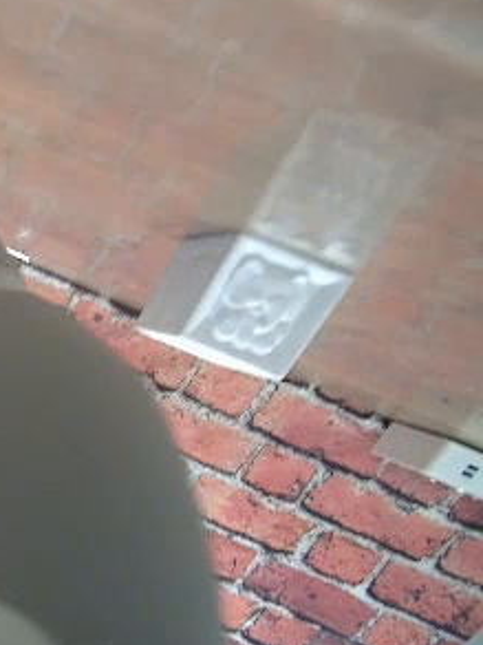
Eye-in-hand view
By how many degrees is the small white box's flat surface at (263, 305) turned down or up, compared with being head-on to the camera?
down by 8 deg
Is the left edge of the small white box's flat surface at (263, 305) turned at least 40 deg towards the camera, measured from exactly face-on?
no
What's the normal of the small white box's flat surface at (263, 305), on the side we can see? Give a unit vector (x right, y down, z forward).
x=0.43, y=0.14, z=-0.89
